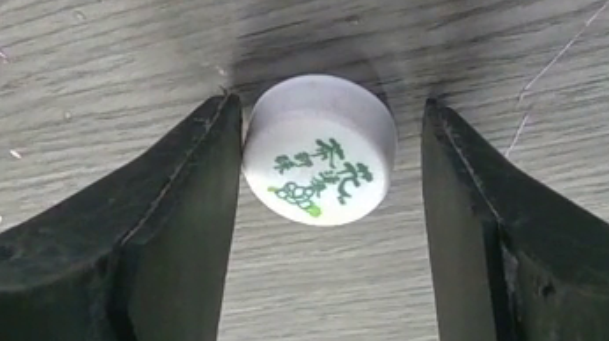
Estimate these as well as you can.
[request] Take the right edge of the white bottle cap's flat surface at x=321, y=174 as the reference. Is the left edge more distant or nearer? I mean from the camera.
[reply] more distant
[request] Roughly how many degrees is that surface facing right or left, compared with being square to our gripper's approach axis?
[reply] left by 9°
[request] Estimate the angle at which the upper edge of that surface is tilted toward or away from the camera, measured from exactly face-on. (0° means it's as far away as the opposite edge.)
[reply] toward the camera by 40°
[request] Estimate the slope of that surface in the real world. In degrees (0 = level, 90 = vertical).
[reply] 1°
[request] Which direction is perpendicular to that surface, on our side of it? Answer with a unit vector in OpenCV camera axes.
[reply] x=-0.18, y=0.64, z=-0.75
